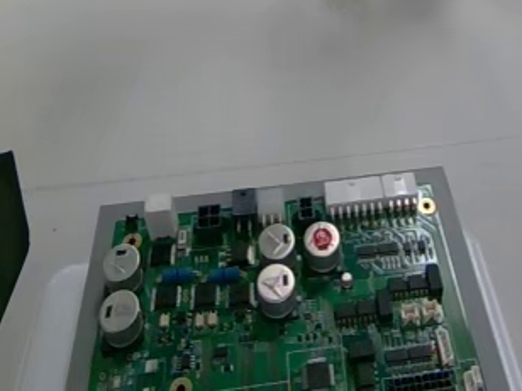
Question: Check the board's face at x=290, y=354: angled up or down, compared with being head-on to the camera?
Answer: up

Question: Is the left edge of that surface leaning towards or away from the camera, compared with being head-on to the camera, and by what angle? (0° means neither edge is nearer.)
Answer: 4 deg away

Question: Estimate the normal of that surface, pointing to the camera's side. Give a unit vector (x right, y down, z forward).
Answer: [-0.10, -0.53, -0.84]

